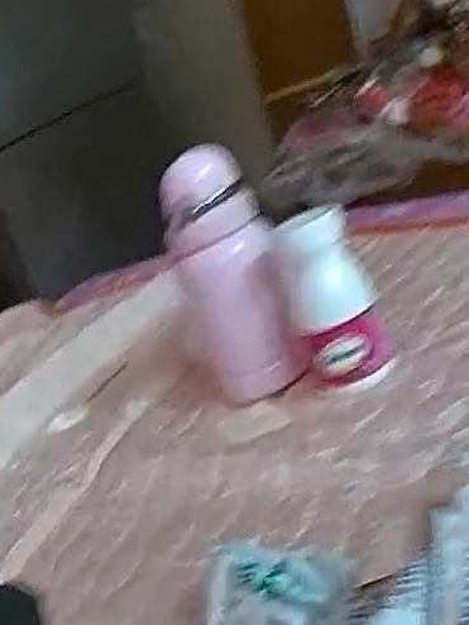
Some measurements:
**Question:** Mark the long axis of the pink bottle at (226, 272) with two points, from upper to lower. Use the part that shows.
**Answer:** (195, 147) and (265, 397)

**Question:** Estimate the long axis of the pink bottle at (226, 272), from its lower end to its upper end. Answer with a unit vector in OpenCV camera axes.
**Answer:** x=-0.33, y=-0.93, z=-0.18

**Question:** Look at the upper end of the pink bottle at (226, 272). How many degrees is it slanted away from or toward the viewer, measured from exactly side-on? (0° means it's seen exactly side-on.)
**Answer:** toward by 8°

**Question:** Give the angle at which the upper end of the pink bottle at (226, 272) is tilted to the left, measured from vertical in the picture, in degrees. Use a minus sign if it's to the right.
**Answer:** 16

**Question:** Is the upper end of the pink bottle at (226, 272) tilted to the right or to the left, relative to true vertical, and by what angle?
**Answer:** right by 4°

